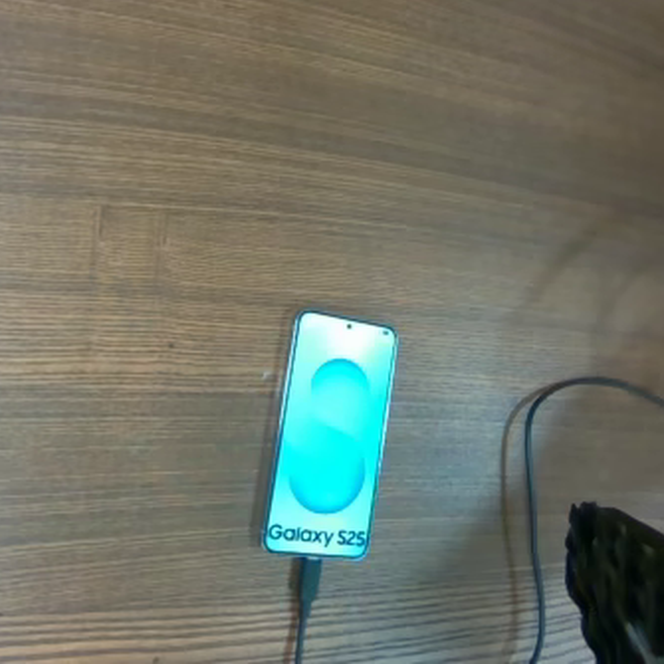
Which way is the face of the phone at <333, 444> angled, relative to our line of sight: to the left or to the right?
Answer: To the right
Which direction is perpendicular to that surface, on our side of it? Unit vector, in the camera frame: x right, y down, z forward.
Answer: x=0.41, y=-0.04, z=-0.91
